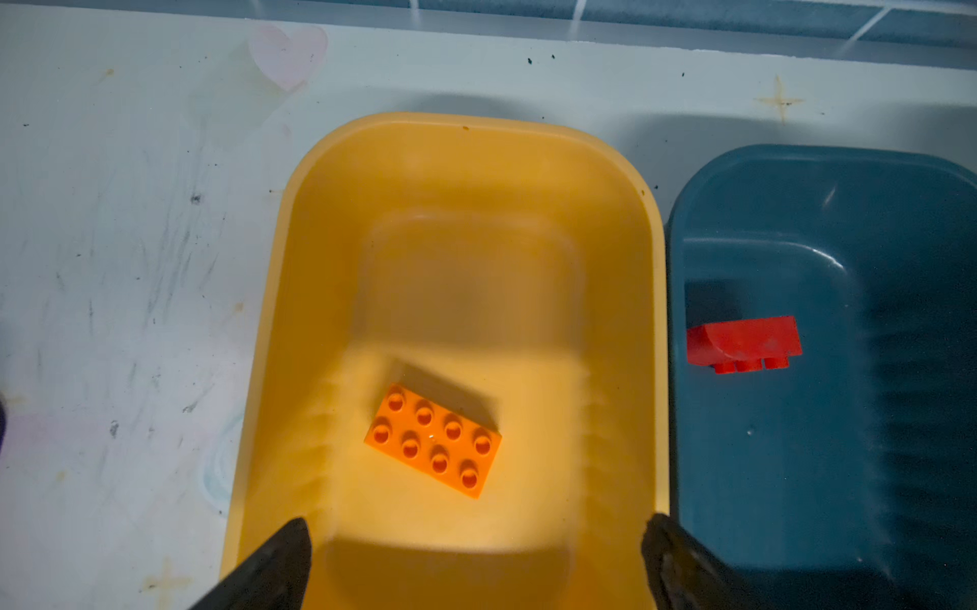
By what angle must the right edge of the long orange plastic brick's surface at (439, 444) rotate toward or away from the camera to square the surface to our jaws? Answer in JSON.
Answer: {"turn": "none", "degrees": 0}
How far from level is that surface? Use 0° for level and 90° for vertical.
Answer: 1°
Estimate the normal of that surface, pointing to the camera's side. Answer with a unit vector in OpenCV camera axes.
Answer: [0.05, -0.24, -0.97]
